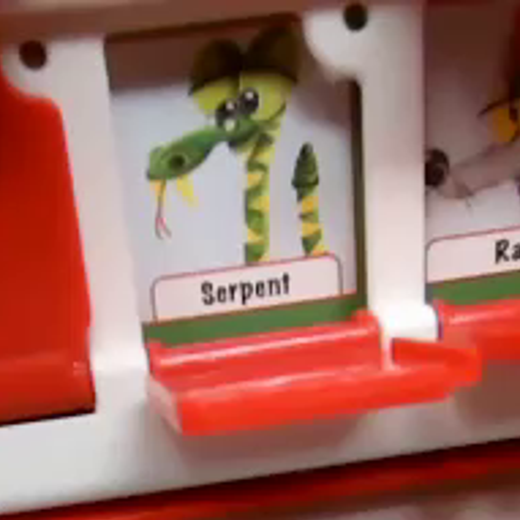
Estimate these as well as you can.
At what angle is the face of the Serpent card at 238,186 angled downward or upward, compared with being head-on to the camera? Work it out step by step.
Normal (right, down, forward): [0.20, 0.08, -0.98]
Result: 1 degree downward.
